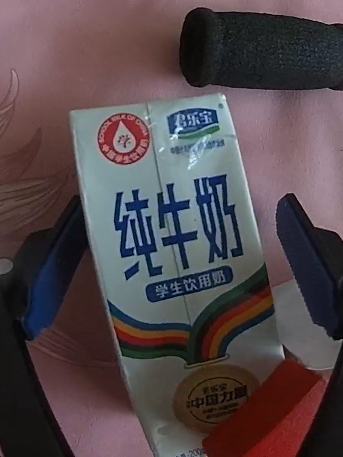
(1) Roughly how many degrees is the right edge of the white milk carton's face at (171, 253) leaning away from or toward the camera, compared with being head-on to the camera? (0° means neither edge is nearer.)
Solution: 9 degrees away
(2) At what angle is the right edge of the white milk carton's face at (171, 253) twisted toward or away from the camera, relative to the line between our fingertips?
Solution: 11 degrees away
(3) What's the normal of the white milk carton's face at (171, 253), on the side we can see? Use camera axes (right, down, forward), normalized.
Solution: x=0.16, y=0.04, z=-0.99
